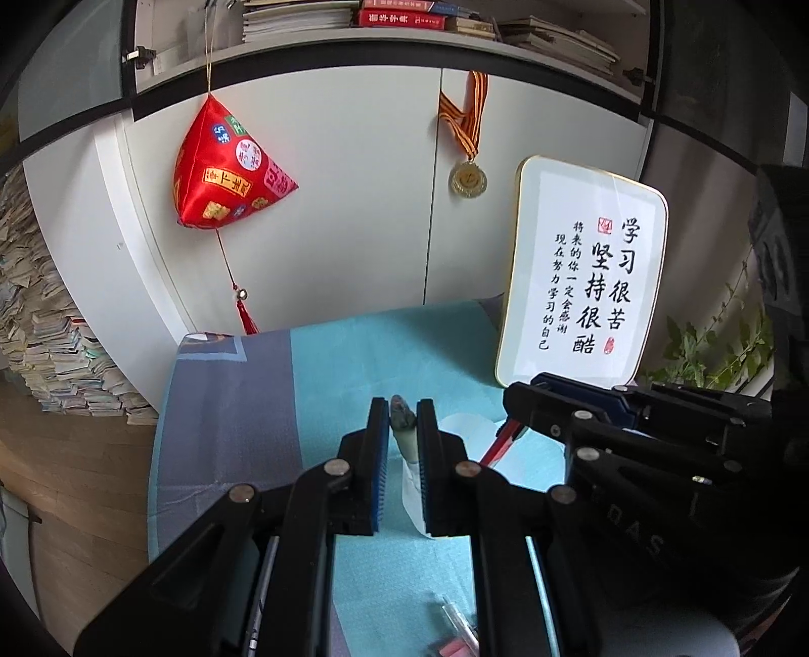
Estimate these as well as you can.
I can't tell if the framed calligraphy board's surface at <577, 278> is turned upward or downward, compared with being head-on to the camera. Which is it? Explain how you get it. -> Normal (right, down, forward): x=-0.05, y=0.34, z=-0.94
Result: Downward.
